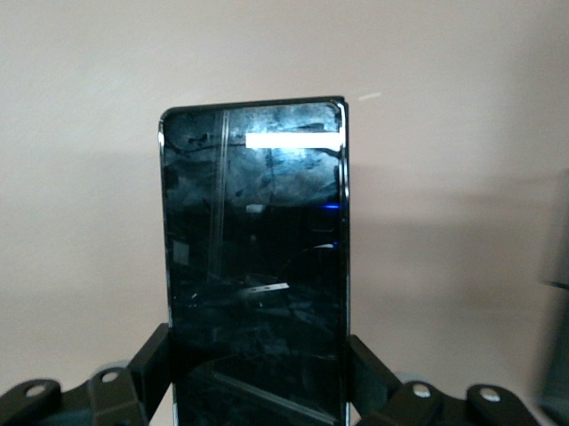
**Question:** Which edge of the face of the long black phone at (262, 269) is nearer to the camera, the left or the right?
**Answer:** the right edge

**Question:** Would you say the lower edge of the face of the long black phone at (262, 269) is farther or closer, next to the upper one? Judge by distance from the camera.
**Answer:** farther

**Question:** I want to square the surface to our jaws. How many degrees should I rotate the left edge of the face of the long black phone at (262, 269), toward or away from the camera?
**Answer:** turn it 7 deg toward the camera

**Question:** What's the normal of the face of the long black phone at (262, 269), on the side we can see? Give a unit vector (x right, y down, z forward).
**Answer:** [-0.12, 0.08, -0.99]

